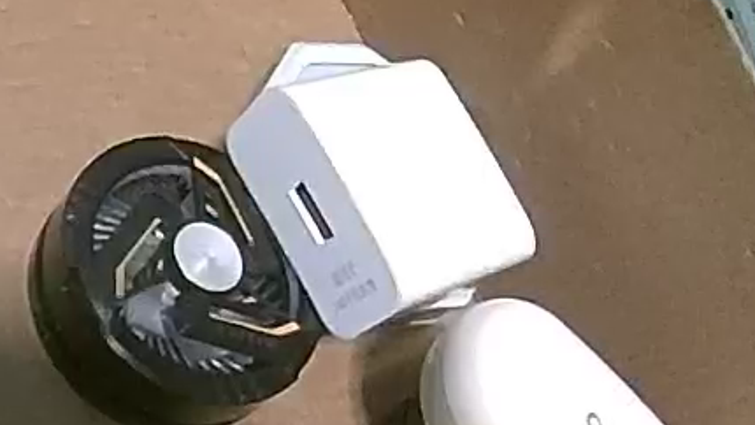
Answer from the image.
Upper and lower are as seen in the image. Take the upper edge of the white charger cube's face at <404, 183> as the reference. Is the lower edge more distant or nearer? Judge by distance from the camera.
Nearer
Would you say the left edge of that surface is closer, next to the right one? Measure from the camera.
Yes
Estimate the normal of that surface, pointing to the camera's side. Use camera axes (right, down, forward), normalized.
(0.56, -0.42, -0.72)
